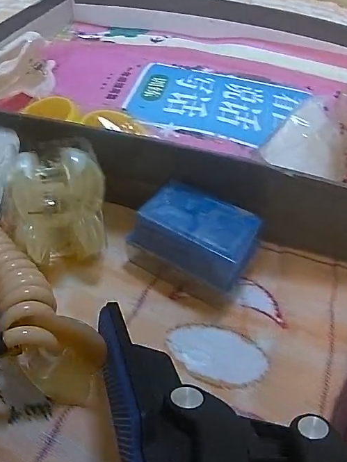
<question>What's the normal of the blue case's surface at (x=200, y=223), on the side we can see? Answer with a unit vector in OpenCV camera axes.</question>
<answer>x=0.12, y=-0.72, z=-0.69</answer>
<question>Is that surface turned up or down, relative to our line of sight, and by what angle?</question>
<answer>up by 48 degrees</answer>
